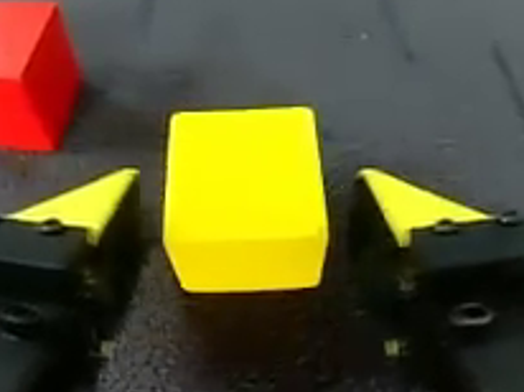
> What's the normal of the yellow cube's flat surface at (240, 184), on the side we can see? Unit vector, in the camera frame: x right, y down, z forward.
x=0.01, y=-0.51, z=-0.86
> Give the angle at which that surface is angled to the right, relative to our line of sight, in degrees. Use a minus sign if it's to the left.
-2
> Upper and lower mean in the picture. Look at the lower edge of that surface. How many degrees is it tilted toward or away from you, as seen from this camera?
32 degrees toward me.
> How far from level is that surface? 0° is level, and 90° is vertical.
2 degrees.
